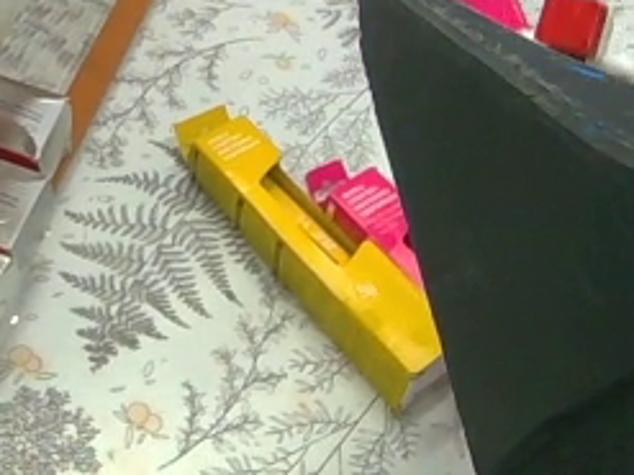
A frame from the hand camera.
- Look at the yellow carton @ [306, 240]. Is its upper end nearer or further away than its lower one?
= Further away.
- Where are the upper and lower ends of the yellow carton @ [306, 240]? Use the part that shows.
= [190, 113] and [436, 384]
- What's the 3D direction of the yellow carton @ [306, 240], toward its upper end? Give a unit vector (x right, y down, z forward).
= [-0.64, -0.68, 0.35]
